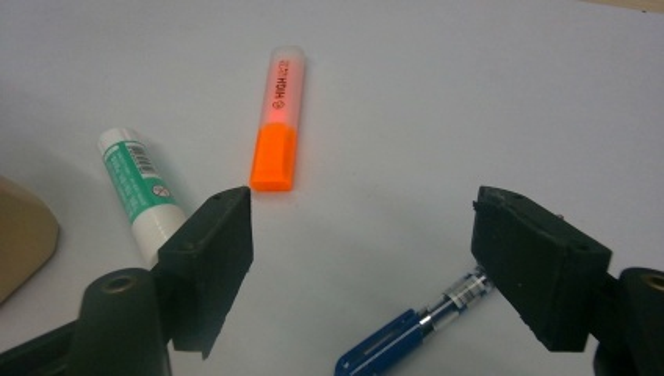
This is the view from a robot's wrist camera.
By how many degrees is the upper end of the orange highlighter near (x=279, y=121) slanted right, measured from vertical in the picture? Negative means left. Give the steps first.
Ends: upper (x=290, y=45); lower (x=269, y=192)
Result: 8
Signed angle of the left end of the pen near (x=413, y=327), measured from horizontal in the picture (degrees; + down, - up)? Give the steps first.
Ends: left (x=336, y=375); right (x=490, y=279)
Result: 32
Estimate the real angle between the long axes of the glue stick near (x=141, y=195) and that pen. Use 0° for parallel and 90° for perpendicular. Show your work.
Ends: upper (x=110, y=129); lower (x=171, y=257)
Axis, lower to upper (right, down, forward): [-0.59, -0.66, 0.47]
Other ends: right (x=490, y=279); left (x=336, y=375)
Other axis, left to right: [0.87, -0.45, 0.19]
Result: 82 degrees
